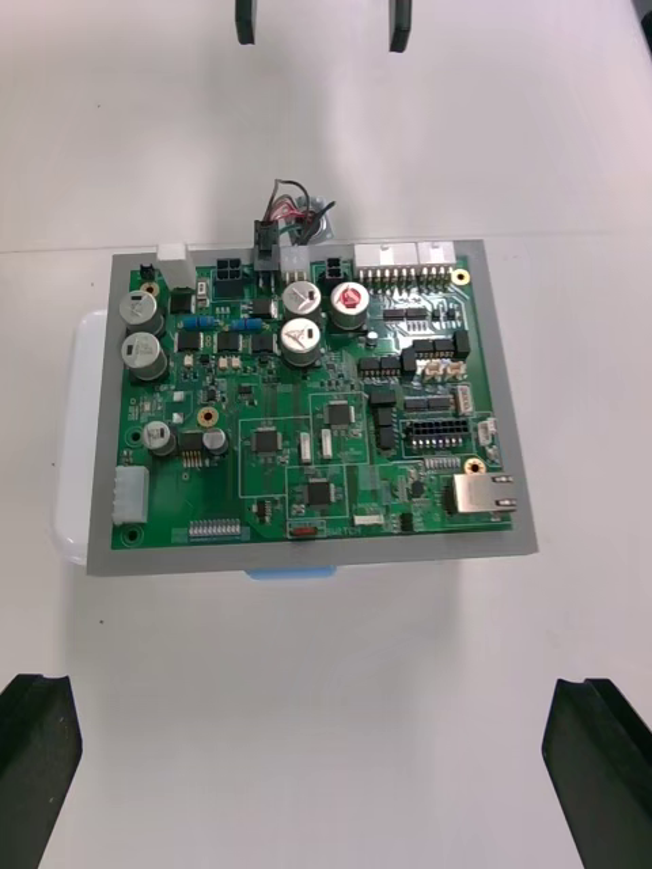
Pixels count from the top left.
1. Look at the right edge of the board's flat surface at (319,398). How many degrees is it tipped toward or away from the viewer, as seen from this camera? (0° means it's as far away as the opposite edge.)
0°
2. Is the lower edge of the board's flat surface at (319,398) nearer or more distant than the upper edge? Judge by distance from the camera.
nearer
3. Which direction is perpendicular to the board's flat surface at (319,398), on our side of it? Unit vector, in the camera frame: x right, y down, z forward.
x=0.01, y=-0.30, z=-0.95
